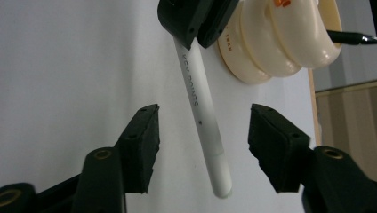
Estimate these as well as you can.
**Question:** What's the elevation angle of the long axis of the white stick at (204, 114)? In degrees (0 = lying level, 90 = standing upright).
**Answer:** 2 degrees

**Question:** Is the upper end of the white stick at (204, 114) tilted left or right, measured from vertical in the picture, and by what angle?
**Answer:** left by 14 degrees

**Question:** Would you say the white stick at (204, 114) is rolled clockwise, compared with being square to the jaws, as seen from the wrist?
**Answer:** no

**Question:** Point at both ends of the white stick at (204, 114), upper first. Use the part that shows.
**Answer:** (184, 35) and (224, 197)

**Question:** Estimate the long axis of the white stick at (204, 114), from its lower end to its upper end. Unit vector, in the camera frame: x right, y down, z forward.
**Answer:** (-0.25, -0.97, -0.07)

